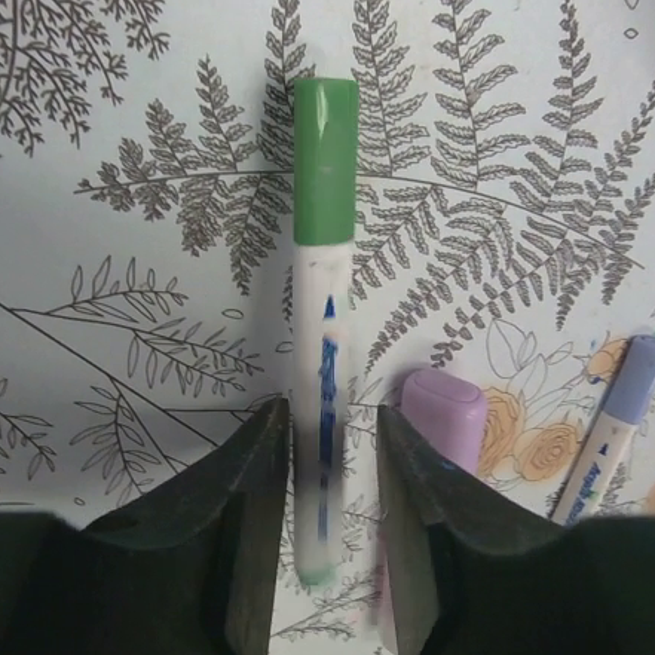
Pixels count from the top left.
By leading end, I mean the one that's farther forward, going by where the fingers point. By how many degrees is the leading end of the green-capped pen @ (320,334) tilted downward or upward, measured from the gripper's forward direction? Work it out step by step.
Ends: upper (326,78); lower (313,585)
Axis, lower to upper (right, down, forward): (0.03, -0.95, -0.32)
Fingers: (0.02, -0.75, 0.66)
Result: 60 deg up
